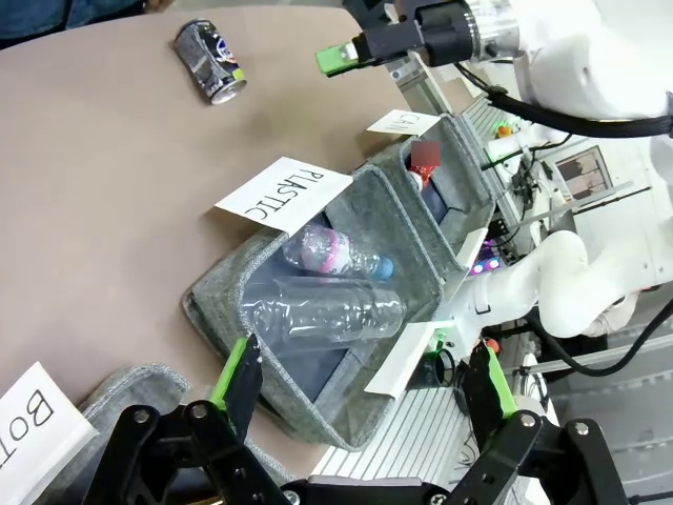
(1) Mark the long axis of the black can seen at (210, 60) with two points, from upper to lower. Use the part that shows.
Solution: (186, 24) and (234, 96)
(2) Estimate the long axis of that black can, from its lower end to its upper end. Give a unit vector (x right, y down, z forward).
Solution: x=-0.55, y=-0.82, z=-0.17
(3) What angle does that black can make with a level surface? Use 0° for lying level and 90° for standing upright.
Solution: 2 degrees
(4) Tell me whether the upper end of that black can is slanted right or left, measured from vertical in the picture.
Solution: left
